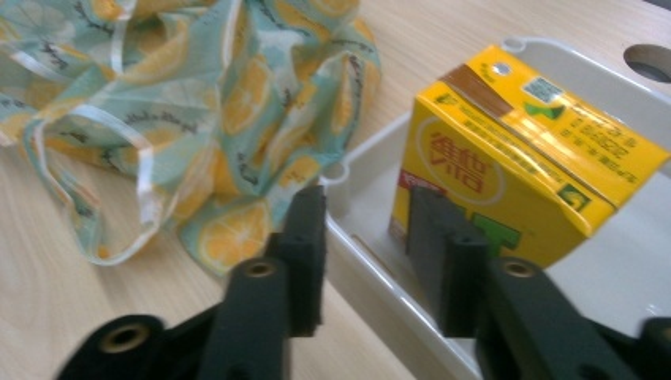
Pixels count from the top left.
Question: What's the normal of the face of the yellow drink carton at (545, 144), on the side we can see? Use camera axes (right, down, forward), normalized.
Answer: [-0.06, -0.48, -0.87]

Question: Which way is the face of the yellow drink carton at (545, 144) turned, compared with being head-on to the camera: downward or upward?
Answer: Up

